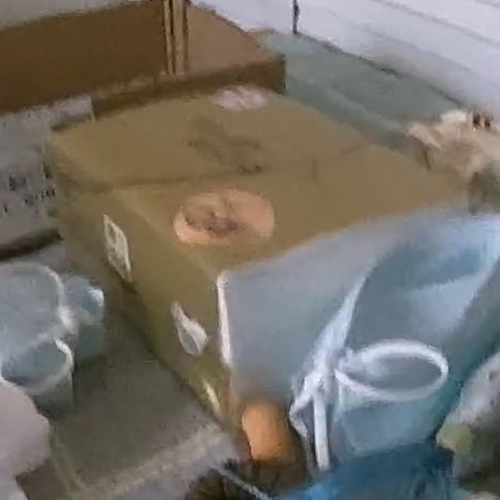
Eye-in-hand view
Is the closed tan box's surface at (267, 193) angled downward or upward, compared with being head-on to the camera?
upward

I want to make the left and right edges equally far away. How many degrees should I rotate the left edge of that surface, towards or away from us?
0 deg

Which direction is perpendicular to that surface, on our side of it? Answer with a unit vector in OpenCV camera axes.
[-0.02, -0.85, -0.53]

